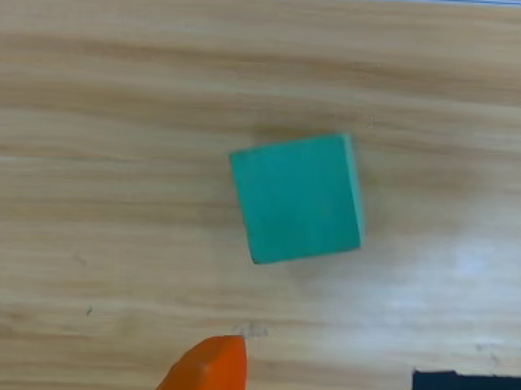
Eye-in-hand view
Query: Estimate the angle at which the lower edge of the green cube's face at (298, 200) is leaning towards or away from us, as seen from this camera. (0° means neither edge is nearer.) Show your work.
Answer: Normal (right, down, forward): [-0.21, 0.12, -0.97]
Result: away from us by 7 degrees
